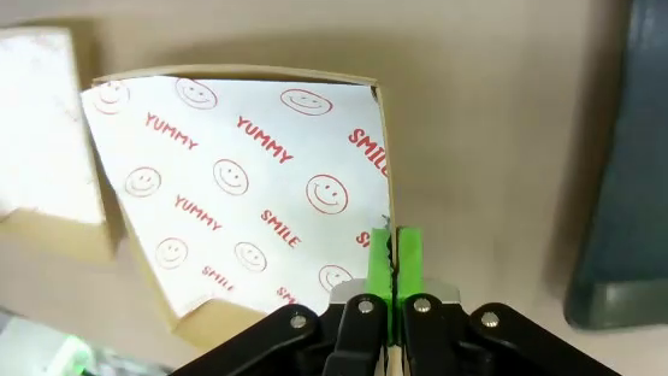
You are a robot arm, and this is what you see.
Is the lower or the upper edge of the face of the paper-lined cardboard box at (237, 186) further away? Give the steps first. Normal (right, down, forward): [-0.24, 0.51, -0.83]
Result: Lower
